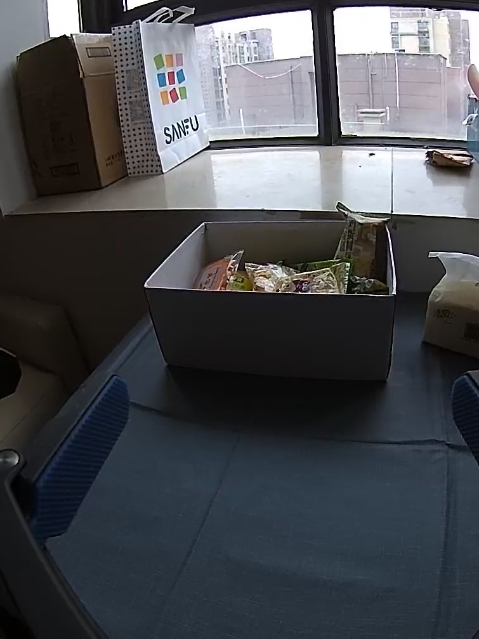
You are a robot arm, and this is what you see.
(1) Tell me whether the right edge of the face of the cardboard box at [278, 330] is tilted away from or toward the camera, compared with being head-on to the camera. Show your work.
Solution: Normal (right, down, forward): x=-0.27, y=0.57, z=-0.78
Result: Toward the camera
